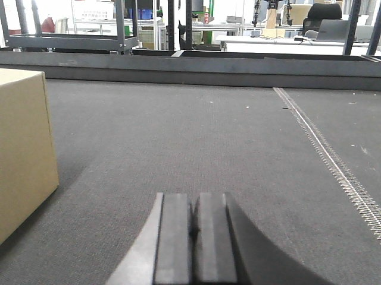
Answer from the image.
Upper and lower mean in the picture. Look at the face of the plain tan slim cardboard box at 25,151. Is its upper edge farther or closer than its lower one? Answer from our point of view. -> Closer.
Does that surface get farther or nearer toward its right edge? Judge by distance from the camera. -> Farther.
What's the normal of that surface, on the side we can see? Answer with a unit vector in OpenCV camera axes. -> x=0.99, y=0.09, z=-0.08
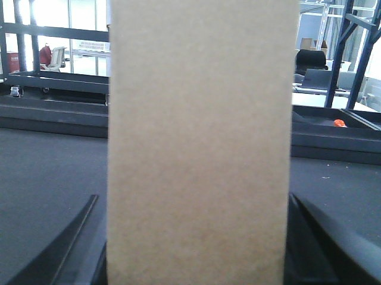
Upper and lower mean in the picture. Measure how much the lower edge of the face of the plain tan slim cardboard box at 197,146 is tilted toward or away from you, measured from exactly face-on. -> Away by 6 degrees.
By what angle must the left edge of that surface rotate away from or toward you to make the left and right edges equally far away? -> Turn it away from me by 1 degree.
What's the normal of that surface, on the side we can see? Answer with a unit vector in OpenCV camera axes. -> x=0.00, y=0.08, z=-1.00
